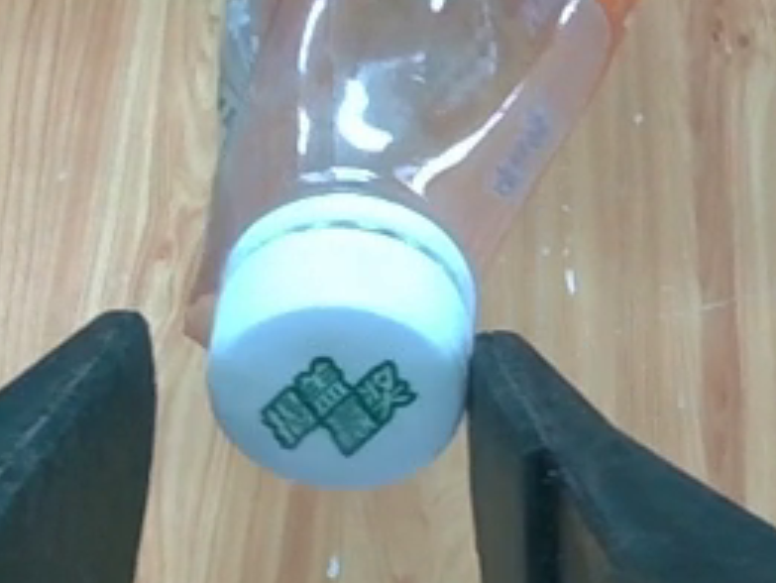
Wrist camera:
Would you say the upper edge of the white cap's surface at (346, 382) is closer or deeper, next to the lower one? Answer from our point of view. closer
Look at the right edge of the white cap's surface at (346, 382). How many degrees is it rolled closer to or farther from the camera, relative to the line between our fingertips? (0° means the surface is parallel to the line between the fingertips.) 1 deg closer to the camera
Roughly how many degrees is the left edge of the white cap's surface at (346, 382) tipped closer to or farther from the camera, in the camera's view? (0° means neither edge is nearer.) 3 deg farther from the camera
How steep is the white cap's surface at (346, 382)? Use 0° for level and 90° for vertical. 50 deg
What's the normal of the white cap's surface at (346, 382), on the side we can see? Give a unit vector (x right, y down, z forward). [-0.01, 0.52, -0.85]
